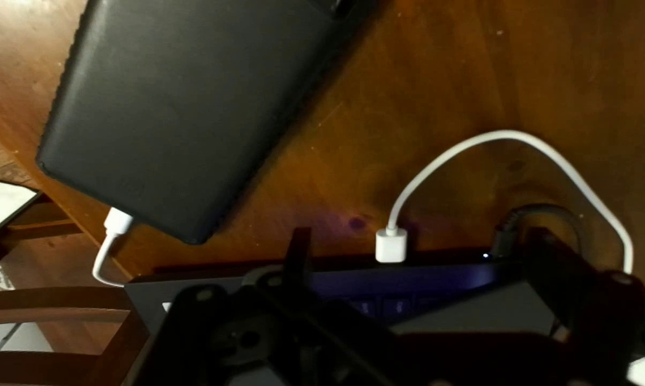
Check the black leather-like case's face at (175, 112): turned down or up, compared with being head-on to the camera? down
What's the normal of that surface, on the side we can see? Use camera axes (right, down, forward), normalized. (-0.06, 0.54, -0.84)
